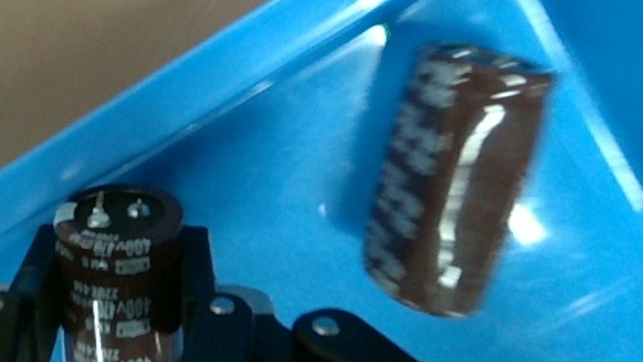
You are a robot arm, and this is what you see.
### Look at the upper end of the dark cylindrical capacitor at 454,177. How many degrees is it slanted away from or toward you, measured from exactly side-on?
Toward by 21°.

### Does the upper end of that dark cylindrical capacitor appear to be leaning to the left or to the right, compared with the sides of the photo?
Right.

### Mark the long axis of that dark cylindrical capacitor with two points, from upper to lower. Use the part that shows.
492,50 and 414,306

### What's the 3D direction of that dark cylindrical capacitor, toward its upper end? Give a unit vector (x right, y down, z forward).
x=0.23, y=-0.89, z=-0.40

